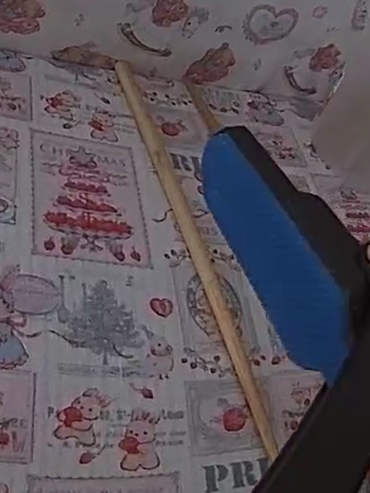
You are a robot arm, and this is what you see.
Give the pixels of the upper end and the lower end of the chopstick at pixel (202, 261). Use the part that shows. (116, 62) and (273, 458)
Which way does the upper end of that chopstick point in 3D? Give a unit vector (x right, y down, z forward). (-0.35, -0.84, 0.41)
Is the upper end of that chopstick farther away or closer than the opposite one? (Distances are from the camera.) farther away
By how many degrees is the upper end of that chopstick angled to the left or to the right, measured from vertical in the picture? left by 22 deg
